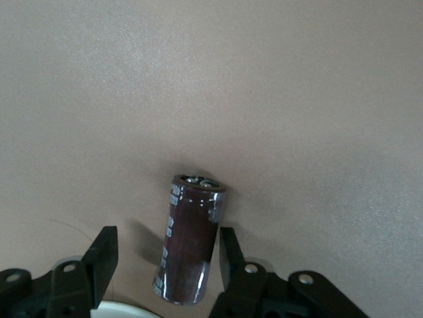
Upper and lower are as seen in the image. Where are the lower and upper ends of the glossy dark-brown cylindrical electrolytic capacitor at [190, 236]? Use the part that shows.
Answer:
[178, 304] and [201, 176]
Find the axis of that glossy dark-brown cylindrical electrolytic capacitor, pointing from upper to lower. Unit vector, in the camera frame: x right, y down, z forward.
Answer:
[-0.18, 0.97, 0.17]
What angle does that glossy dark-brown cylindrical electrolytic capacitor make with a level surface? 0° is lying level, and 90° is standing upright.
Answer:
2°
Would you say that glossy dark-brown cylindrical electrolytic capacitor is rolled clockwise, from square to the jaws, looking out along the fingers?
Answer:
yes
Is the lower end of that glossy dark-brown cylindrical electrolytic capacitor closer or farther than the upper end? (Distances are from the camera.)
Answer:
farther
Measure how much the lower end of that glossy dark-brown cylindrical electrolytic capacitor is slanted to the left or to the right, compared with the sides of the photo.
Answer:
10° left
